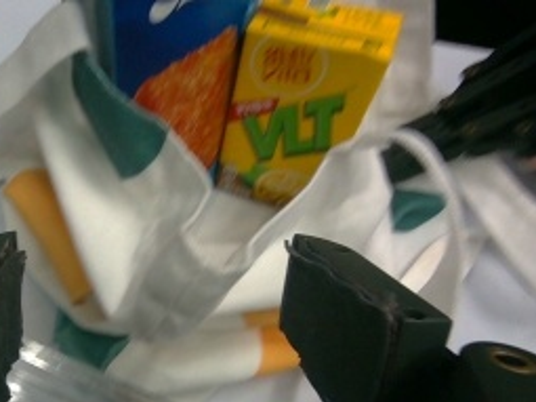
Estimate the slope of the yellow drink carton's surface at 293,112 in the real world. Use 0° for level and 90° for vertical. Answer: 88 deg
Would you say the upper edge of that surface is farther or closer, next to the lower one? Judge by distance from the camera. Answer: Closer
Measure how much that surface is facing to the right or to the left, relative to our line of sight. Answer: 13 deg left
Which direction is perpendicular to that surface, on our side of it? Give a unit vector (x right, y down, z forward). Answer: x=-0.24, y=0.65, z=-0.72
